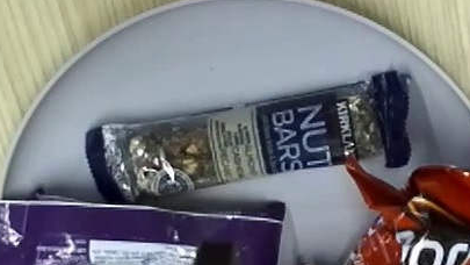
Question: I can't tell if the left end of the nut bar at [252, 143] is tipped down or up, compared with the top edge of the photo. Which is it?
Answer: Down.

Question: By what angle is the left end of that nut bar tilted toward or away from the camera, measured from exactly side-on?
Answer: 8 degrees away.

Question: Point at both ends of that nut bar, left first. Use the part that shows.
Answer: [90, 173] and [412, 113]

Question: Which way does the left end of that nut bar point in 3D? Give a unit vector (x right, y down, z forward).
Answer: x=-0.97, y=0.18, z=0.15

